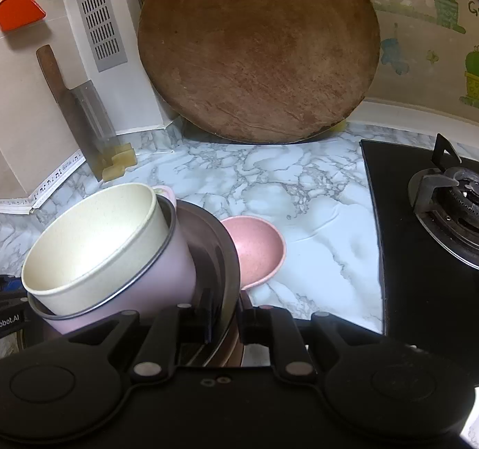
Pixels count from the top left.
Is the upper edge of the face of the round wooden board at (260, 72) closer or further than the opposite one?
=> Closer.
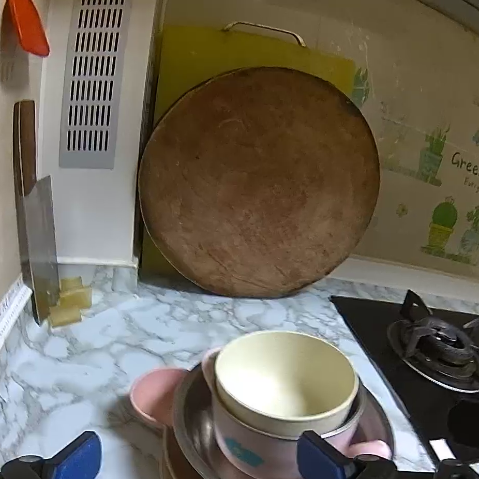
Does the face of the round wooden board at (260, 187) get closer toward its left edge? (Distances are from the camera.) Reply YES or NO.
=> YES
